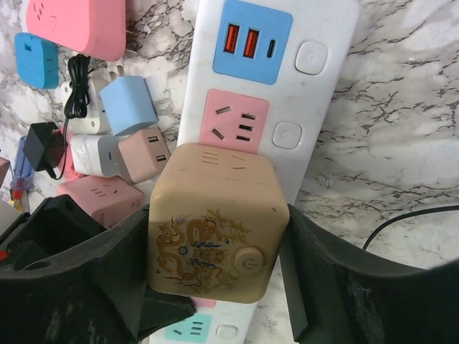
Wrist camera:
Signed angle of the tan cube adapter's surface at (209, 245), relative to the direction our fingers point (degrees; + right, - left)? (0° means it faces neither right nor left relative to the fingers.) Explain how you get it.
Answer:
Normal (right, down, forward): (0.00, 0.33, -0.94)
Fingers: (0.00, -0.76, 0.65)
Result: 1
